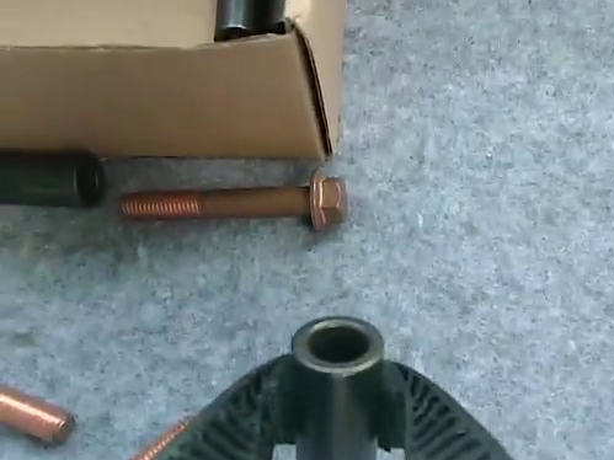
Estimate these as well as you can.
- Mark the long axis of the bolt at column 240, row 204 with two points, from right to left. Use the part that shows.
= column 346, row 200 and column 122, row 208
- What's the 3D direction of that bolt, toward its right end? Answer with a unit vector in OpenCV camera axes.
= [0.98, -0.04, -0.21]
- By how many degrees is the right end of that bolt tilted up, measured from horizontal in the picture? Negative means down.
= 2
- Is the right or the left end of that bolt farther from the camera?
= left
